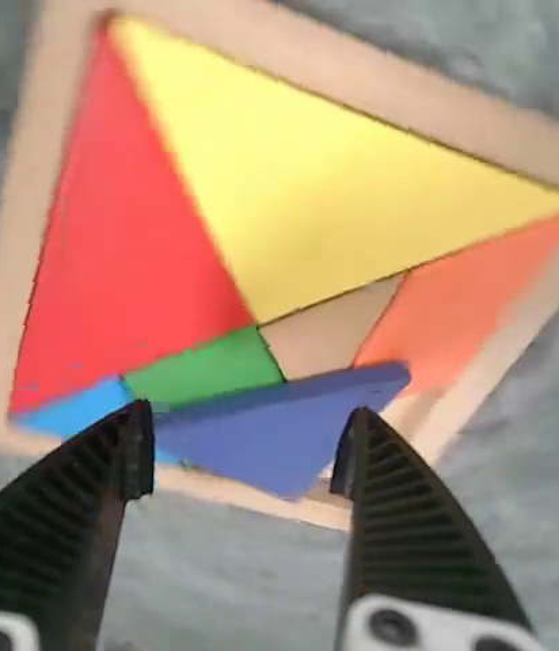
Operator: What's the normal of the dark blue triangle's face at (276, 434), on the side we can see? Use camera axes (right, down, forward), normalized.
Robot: x=0.11, y=0.62, z=-0.77
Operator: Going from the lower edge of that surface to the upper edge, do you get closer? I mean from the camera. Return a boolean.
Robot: True
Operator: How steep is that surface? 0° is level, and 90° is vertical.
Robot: 5 degrees.
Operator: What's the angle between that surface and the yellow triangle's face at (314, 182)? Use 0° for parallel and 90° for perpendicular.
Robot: 4 degrees.
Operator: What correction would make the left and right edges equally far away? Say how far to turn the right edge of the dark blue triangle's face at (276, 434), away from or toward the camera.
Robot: Turn it 8 degrees toward the camera.
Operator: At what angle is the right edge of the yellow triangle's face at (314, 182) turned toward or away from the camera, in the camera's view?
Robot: 9 degrees away.
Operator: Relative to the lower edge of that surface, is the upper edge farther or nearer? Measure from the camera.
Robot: Nearer.
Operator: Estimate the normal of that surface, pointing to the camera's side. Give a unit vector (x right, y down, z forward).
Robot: x=0.08, y=0.57, z=-0.82
